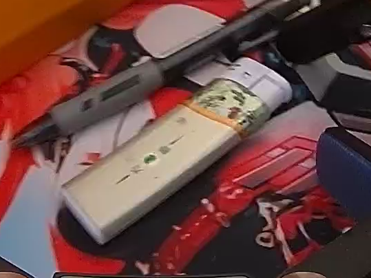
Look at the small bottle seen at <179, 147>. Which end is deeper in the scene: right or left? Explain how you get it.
Ends: right <278, 69>; left <78, 221>
Axis, left to right (right, down, forward): [0.74, -0.57, 0.34]
Result: Right.
